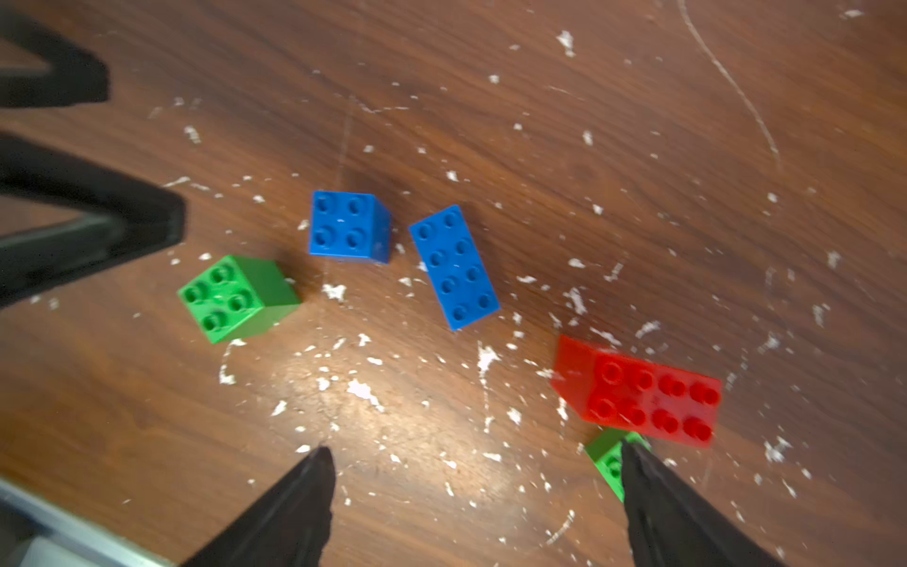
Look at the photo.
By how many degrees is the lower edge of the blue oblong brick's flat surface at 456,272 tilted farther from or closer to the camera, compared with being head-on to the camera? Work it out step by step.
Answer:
Normal (right, down, forward): [-0.01, -0.04, -1.00]
Result: 4 deg closer to the camera
